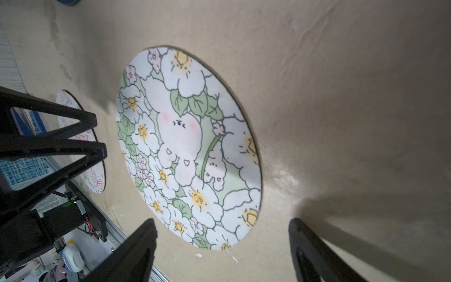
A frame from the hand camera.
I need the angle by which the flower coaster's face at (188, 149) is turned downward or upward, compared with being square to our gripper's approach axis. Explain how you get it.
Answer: Normal (right, down, forward): [-0.52, 0.29, -0.80]
Fingers: [-0.01, -0.45, 0.89]
Result: 6° up
